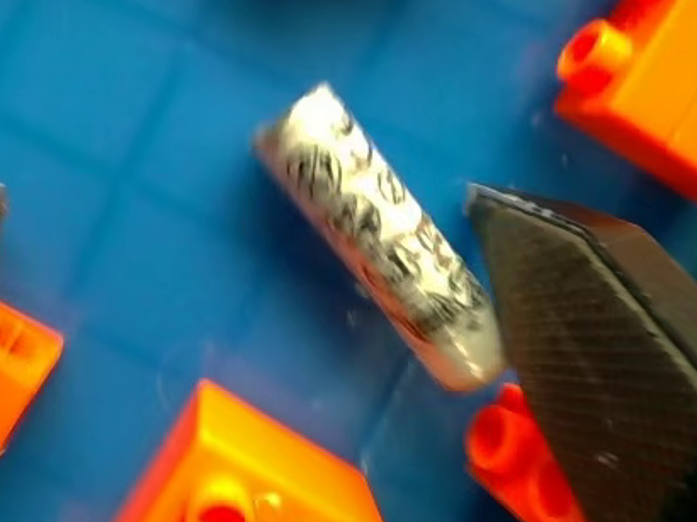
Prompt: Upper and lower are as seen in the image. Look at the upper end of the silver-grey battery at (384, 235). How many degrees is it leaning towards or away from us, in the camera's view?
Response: Towards by 16°.

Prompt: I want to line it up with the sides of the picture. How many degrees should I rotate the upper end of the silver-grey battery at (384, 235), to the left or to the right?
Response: Turn it right by 36°.

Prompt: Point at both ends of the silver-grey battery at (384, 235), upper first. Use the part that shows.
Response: (289, 105) and (490, 382)

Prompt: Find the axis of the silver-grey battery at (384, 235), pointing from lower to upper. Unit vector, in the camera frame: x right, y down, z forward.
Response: (-0.56, -0.79, -0.26)

